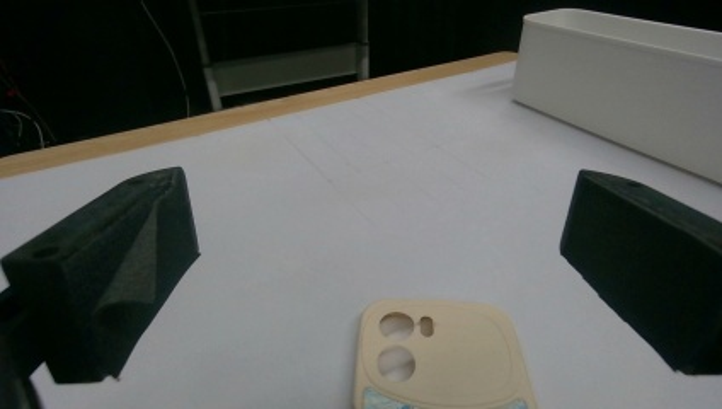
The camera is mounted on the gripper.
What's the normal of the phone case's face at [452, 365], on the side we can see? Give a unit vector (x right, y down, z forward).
[0.02, -0.78, -0.62]

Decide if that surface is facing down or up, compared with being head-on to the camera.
Up.

